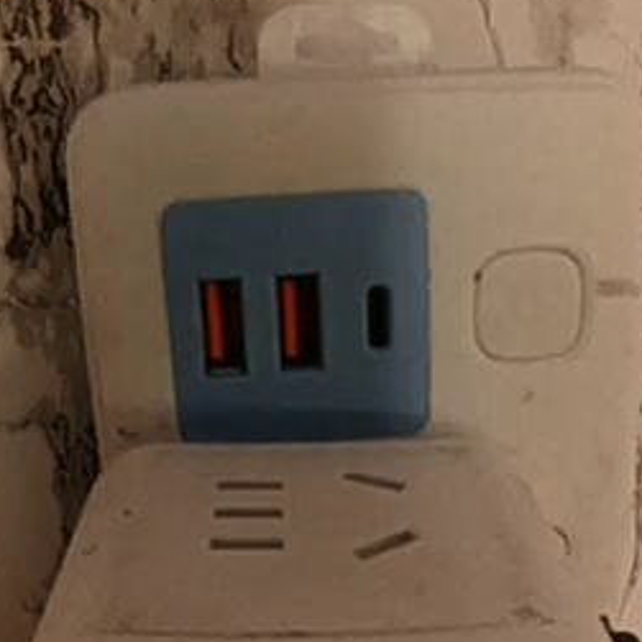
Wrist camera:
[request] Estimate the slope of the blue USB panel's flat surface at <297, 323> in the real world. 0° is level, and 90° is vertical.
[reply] 46 deg
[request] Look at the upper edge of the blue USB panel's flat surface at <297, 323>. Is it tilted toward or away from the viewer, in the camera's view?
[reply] Toward
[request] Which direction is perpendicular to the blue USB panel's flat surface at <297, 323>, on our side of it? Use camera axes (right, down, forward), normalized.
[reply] [0.02, 0.26, -0.96]
